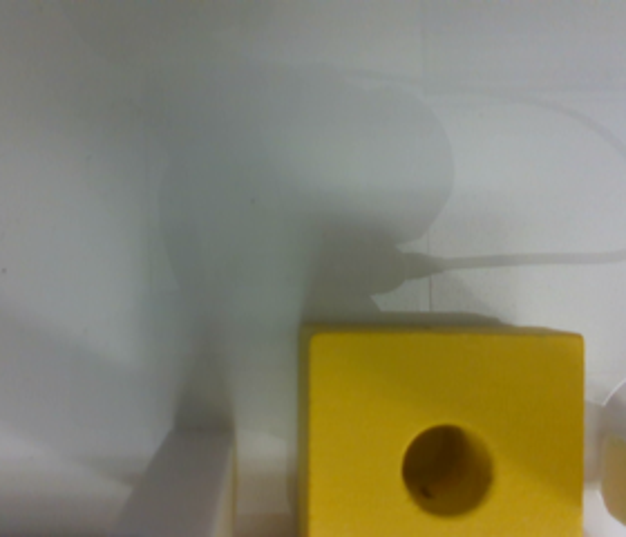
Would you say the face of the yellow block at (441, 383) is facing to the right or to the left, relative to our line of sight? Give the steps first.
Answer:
Normal (right, down, forward): x=0.09, y=0.00, z=-1.00
Result: Right
